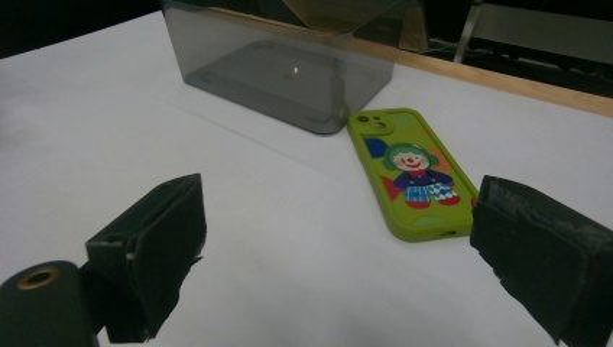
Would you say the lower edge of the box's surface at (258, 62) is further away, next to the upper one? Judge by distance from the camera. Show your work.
Normal (right, down, forward): (-0.56, 0.58, -0.59)
Result: yes
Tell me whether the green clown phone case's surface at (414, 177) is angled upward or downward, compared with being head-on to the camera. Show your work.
Normal (right, down, forward): (0.00, -0.72, -0.69)
Result: up
